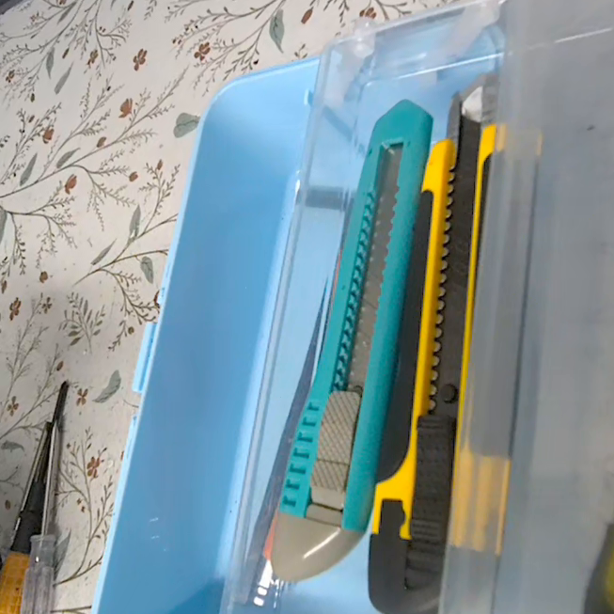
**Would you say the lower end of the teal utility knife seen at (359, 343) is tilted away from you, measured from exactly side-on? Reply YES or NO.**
NO

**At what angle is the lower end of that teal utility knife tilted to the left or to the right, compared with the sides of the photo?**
to the left by 11°

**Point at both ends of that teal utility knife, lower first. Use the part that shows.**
(313, 587) and (404, 100)

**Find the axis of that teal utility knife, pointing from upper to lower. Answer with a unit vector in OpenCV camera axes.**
(-0.21, 0.94, -0.28)

